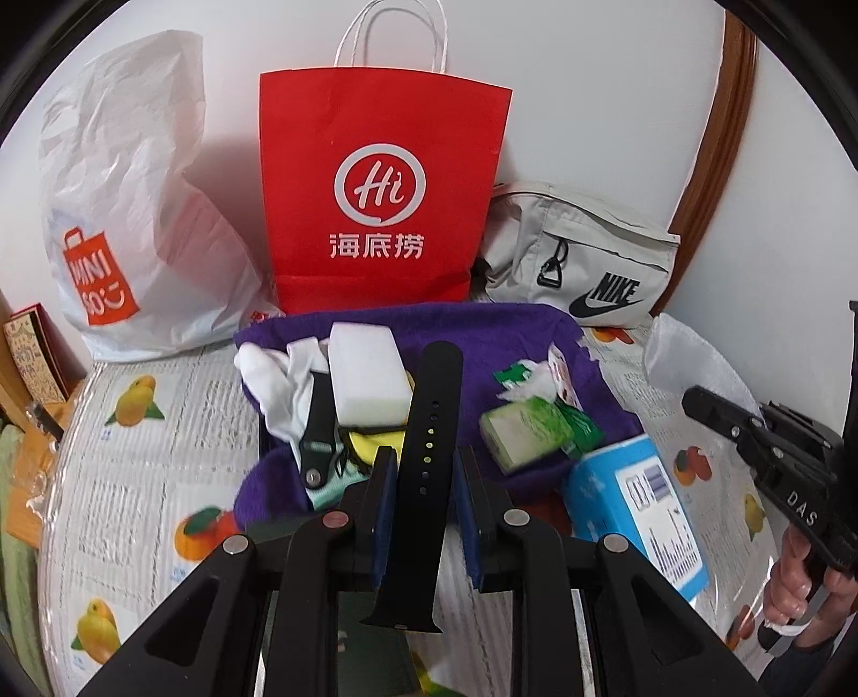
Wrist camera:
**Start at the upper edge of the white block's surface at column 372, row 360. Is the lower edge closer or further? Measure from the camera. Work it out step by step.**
Normal (right, down, forward): [0.33, -0.68, -0.65]
Result: closer

